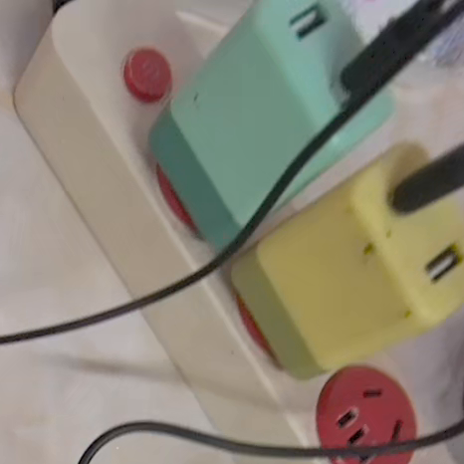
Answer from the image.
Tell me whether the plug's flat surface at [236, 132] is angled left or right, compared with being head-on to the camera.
left
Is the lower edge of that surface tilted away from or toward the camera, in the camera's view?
away
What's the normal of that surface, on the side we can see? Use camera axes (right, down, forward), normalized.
[-0.57, 0.32, -0.75]
